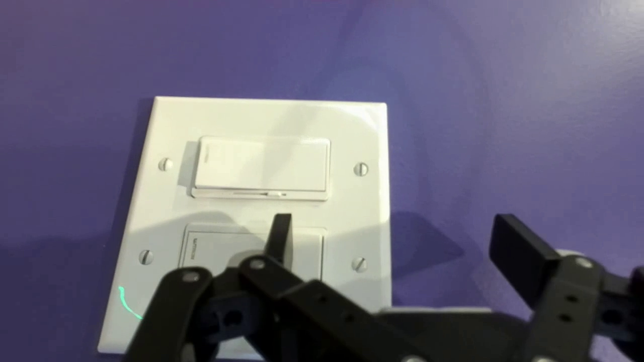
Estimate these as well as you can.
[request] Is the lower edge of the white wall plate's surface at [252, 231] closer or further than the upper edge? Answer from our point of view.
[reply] closer
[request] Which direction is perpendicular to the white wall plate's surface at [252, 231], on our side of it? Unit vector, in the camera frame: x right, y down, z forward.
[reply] [-0.04, -0.35, -0.94]
